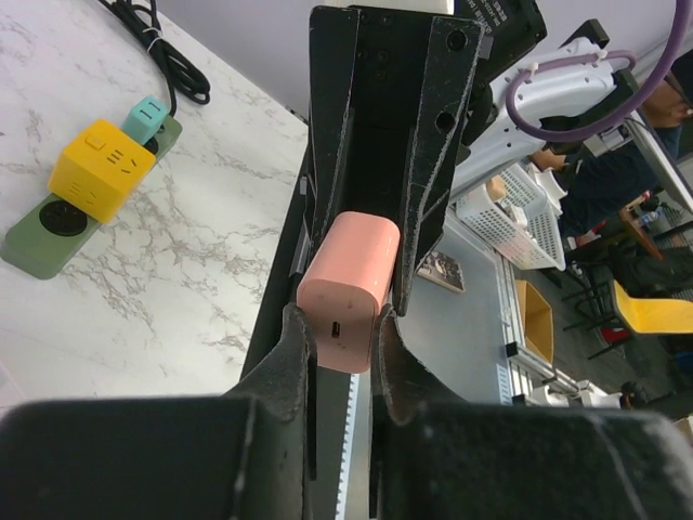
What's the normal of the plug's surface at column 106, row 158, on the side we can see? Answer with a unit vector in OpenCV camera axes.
(0.68, -0.37, -0.63)
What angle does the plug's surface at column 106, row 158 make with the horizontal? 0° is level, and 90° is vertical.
4°
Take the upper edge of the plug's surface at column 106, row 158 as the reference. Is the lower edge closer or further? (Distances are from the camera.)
closer
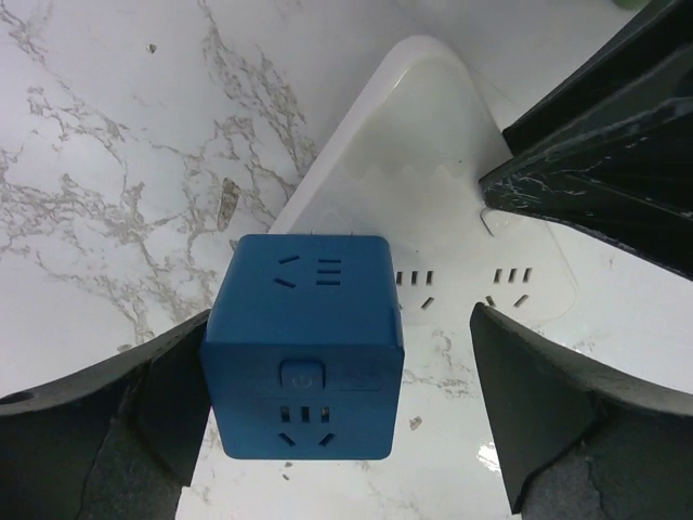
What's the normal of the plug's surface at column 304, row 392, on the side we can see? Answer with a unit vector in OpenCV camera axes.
(0.00, 0.50, -0.87)
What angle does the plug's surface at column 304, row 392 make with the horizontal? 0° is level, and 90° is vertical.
7°
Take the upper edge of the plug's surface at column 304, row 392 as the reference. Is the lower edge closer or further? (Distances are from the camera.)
further
